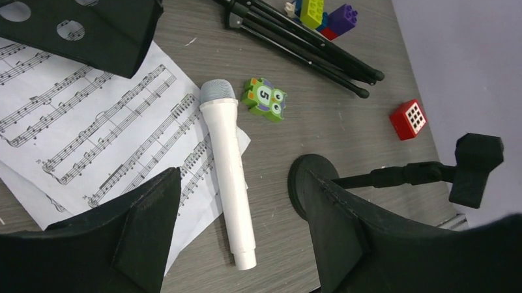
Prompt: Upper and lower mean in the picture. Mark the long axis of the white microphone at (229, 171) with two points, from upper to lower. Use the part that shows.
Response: (214, 79) and (247, 269)

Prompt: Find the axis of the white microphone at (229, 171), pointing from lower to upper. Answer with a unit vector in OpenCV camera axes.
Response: x=-0.18, y=-0.98, z=0.04

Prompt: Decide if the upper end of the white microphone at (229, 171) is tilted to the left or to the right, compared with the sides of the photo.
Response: to the left

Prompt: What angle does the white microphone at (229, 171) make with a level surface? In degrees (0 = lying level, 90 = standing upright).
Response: 4°

